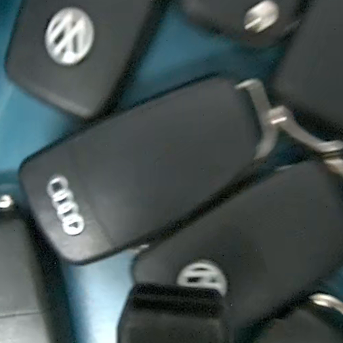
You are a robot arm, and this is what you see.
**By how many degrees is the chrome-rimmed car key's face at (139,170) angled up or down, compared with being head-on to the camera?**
down by 3 degrees

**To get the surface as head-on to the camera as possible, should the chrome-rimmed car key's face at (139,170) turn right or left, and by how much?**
turn it right by 6 degrees

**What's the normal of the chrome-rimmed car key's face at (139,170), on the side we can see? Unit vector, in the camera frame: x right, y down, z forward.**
x=-0.04, y=0.05, z=-1.00

